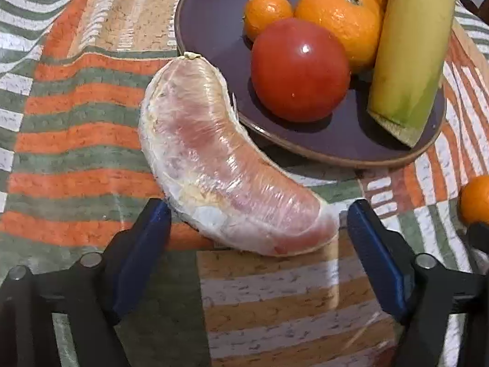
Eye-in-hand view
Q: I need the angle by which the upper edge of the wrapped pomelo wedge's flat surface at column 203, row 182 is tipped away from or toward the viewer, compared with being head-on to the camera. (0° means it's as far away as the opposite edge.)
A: 1 degree away from the viewer
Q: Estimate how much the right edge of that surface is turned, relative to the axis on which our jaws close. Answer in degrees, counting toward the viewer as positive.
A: -1
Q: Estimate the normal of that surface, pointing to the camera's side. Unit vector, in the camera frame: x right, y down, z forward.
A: [-0.01, -0.01, -1.00]
